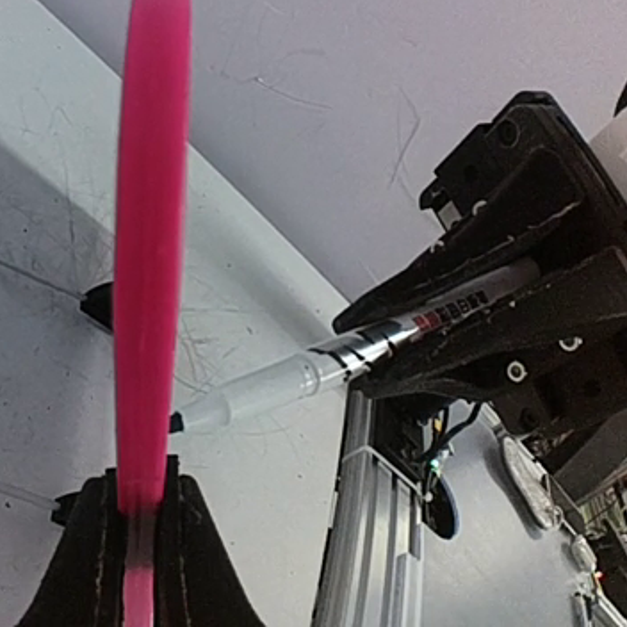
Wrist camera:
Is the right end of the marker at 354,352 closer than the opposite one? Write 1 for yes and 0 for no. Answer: 0
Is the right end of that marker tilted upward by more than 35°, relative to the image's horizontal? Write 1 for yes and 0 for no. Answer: 0
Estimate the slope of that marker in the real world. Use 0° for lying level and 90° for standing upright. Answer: 29°
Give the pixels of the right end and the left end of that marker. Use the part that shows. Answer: 534,262 and 168,426
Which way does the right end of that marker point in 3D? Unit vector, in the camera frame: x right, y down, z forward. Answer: x=0.77, y=-0.28, z=0.58
